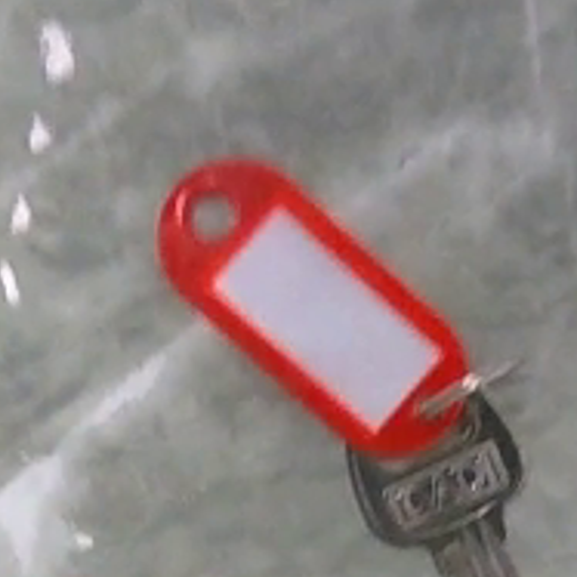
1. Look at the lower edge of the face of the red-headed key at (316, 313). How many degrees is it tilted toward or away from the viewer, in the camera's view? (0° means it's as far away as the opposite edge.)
5 degrees toward
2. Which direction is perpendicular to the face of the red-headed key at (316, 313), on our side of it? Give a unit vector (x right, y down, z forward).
(0.06, -0.11, -0.99)
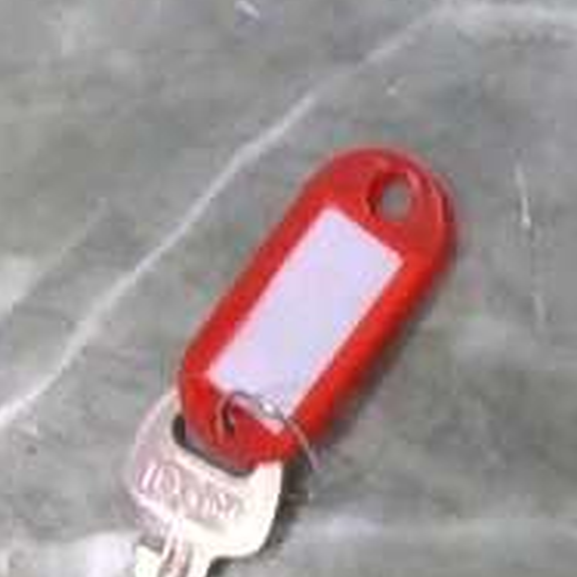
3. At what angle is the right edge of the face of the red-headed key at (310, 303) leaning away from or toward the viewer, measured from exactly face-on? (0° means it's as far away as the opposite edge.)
28 degrees toward
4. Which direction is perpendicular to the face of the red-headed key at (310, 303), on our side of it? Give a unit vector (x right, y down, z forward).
(-0.48, -0.14, -0.87)
